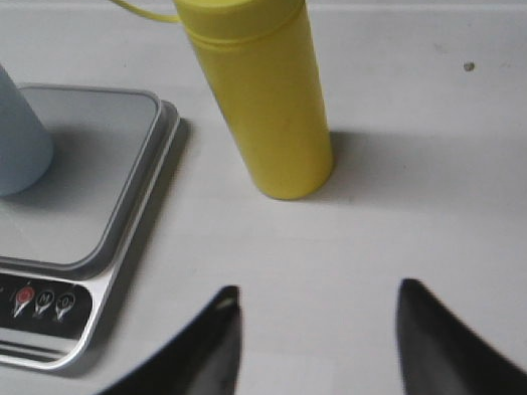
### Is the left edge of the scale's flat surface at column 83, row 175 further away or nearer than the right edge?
Further away

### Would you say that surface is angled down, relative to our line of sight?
No

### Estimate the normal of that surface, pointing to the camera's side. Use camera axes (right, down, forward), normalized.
x=-0.22, y=-0.49, z=-0.85

